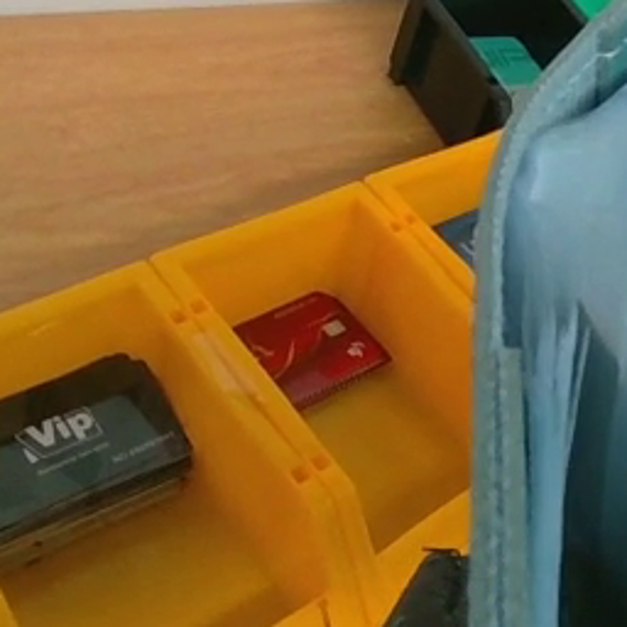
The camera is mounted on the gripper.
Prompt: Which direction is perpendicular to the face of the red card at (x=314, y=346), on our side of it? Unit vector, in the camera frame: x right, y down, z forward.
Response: (0.16, -0.61, -0.77)

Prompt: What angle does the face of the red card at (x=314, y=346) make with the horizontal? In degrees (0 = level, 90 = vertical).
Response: 1°

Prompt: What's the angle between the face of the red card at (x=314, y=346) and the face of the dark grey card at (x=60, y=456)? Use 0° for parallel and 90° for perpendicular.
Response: 3°

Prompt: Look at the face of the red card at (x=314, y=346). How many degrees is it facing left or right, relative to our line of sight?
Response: 11° right

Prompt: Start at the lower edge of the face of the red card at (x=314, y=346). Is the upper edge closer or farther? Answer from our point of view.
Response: farther

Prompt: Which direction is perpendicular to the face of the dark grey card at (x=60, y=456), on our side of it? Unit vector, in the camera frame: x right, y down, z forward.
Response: (0.21, -0.59, -0.78)

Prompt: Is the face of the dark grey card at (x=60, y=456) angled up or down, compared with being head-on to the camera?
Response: up

